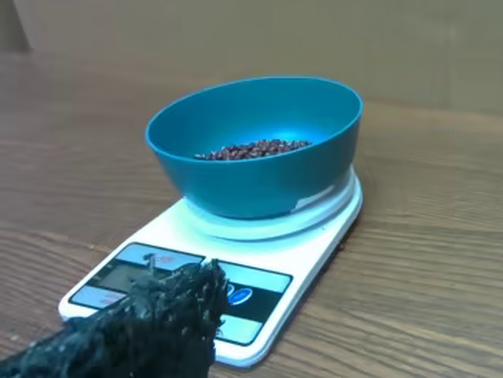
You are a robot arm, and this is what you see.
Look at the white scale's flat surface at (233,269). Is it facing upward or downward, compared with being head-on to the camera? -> up
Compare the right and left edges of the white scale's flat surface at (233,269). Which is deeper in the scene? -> left
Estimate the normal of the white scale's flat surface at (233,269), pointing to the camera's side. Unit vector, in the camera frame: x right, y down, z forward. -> [-0.22, -0.78, -0.58]
